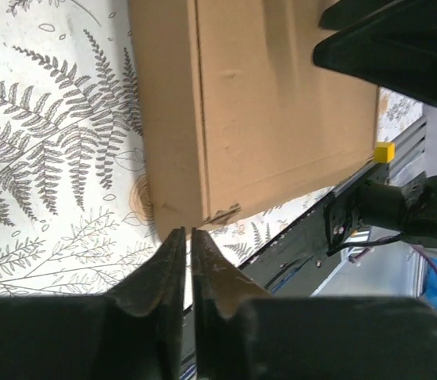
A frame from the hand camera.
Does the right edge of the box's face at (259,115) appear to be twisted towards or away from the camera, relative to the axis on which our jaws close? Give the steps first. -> Normal (right, down, forward): x=0.72, y=0.17, z=-0.67
Line between the fingertips: x=1.00, y=0.00, z=0.07
Result: Away from the camera
